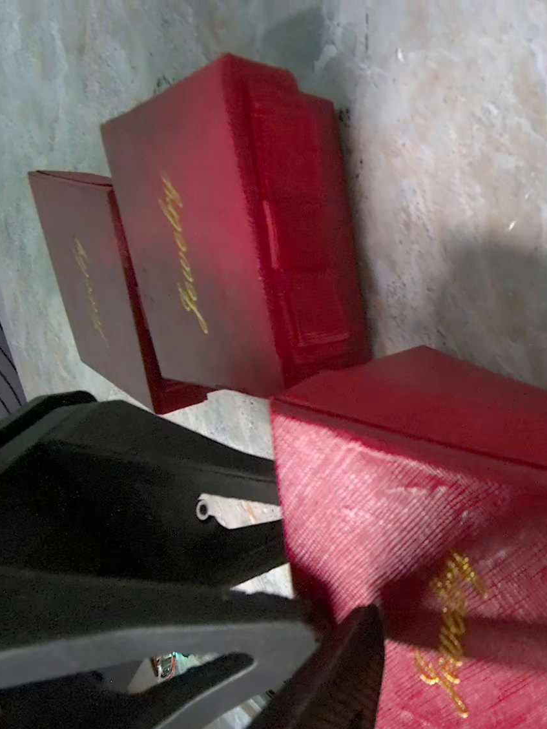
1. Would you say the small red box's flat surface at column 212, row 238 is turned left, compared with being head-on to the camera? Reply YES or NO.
YES
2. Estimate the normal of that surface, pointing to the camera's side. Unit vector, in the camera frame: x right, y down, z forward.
(-0.84, 0.22, -0.49)
